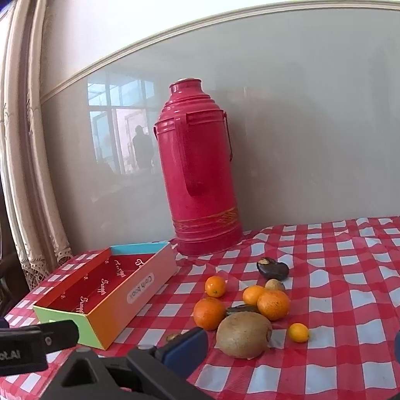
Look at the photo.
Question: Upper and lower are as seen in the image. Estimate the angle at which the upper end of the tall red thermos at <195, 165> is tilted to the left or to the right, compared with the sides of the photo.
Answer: 8° left

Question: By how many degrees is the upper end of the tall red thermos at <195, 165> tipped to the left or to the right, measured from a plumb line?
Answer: 1° right

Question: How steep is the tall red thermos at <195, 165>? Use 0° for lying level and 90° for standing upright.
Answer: 89°

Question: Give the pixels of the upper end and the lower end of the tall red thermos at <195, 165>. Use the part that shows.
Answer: <186, 78> and <212, 253>

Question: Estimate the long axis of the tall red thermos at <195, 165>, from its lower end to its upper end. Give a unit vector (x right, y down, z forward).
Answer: (-0.19, -0.97, -0.16)

